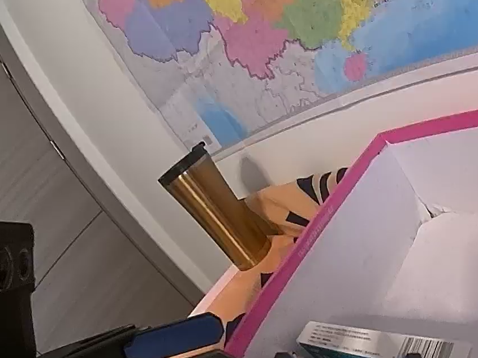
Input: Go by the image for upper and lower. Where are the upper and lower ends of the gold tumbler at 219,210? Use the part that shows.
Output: 177,160 and 262,259
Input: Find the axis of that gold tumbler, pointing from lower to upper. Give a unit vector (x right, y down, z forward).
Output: x=-0.61, y=-0.76, z=-0.24
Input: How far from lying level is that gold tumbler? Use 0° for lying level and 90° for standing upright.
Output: 86 degrees.
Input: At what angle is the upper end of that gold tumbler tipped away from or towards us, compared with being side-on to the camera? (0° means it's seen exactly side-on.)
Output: 16 degrees towards.
